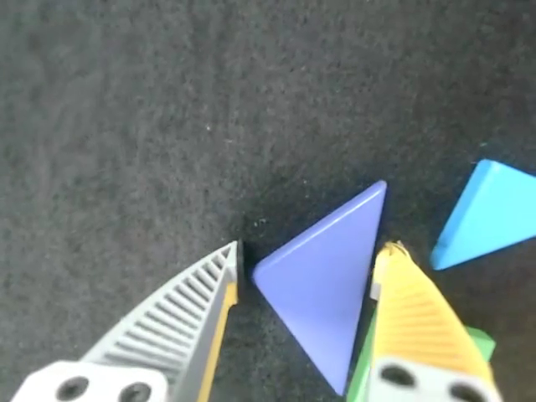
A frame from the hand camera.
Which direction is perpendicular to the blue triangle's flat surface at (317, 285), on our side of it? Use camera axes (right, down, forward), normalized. (0.01, 0.23, -0.97)
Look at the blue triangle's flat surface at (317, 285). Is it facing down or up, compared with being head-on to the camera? down
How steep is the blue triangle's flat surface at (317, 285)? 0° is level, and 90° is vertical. 2°
